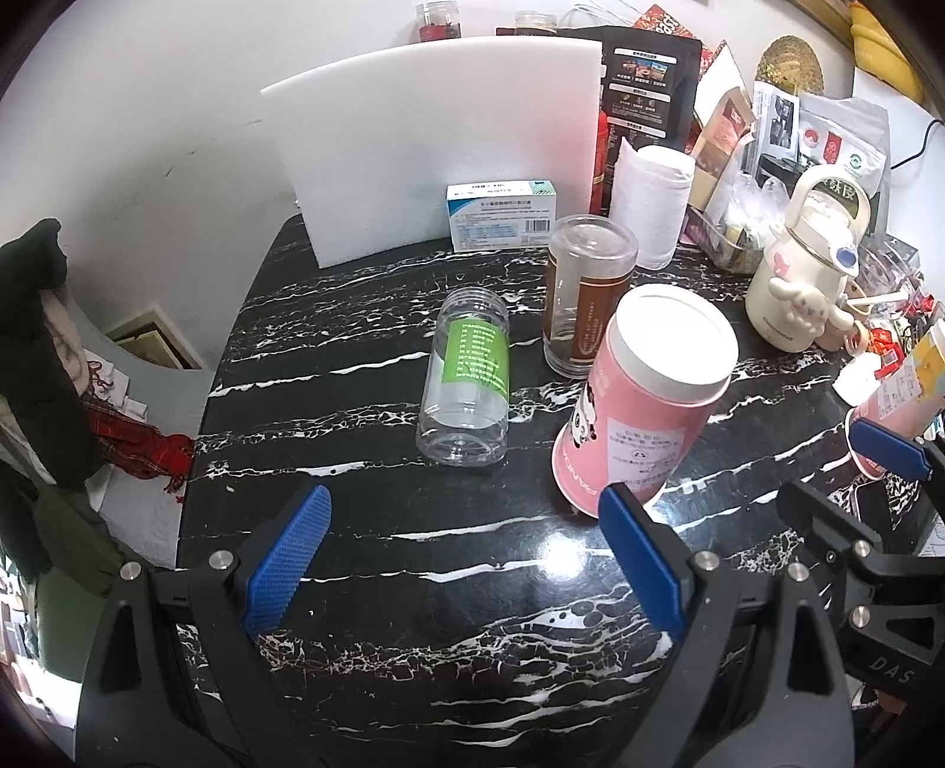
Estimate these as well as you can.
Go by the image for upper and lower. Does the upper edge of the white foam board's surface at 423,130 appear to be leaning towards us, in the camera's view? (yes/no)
yes
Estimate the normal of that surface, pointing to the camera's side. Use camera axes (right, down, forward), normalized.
(0.07, 0.83, -0.56)
